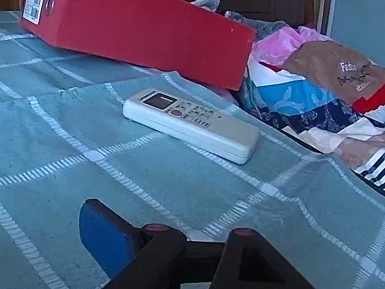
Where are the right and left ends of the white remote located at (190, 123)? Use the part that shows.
(254, 149) and (125, 98)
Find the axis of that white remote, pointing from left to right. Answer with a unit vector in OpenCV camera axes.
[0.90, 0.37, -0.24]
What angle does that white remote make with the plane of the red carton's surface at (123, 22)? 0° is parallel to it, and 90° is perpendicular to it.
55°
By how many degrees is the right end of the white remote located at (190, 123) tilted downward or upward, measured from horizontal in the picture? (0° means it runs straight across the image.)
down by 22°
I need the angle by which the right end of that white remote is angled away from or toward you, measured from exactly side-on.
toward by 16°
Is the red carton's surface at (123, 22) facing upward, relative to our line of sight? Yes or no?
no
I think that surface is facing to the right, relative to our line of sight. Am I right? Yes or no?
yes
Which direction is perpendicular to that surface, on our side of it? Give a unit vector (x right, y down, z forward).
[0.53, 0.46, -0.71]
